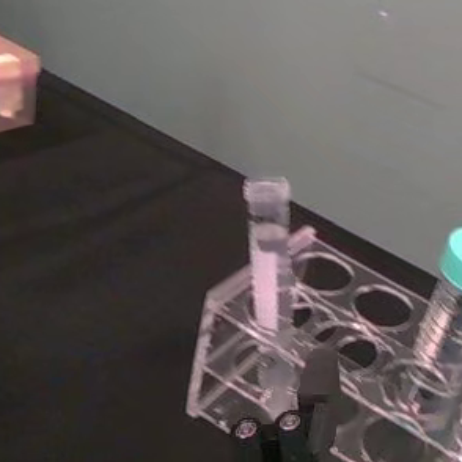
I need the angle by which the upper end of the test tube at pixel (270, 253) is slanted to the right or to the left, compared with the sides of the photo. 4 deg left
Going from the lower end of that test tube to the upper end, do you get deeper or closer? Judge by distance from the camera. Closer
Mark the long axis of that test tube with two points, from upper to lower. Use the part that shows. (265, 177) and (276, 332)
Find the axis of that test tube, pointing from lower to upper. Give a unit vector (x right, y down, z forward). [-0.09, -0.89, -0.45]
